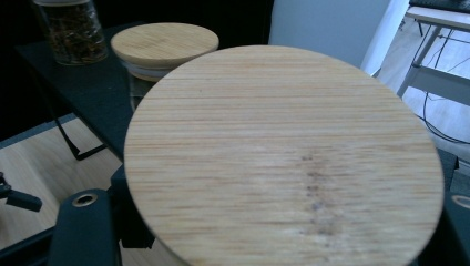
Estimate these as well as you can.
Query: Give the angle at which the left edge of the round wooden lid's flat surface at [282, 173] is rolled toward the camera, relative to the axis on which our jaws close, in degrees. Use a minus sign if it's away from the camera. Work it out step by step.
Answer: Normal (right, down, forward): [0.02, -0.60, -0.80]
Line between the fingertips: [1.00, 0.01, 0.01]
Result: 1
